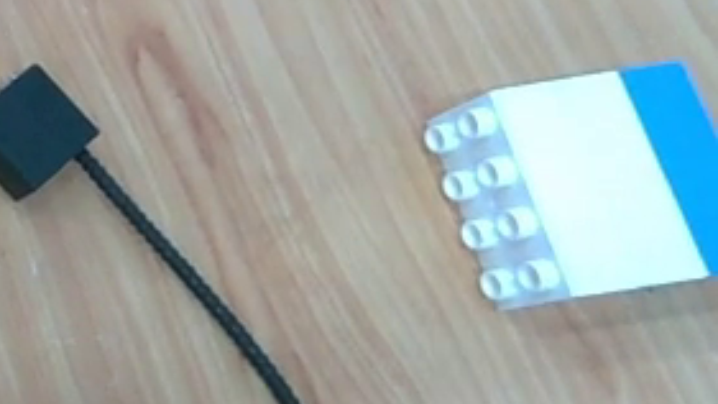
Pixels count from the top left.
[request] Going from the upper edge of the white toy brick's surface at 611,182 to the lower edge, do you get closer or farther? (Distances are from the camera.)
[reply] Closer
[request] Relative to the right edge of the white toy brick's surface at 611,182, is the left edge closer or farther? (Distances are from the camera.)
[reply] Closer
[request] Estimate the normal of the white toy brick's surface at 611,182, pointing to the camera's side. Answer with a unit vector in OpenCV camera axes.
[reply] [0.48, -0.24, -0.84]
